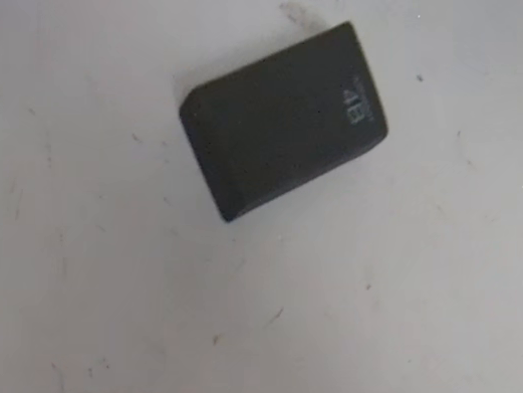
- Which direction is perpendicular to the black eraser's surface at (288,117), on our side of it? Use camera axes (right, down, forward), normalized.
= (0.53, -0.36, -0.76)
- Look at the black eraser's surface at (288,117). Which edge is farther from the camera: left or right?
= Right
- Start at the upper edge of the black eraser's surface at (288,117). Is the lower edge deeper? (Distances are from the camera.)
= No
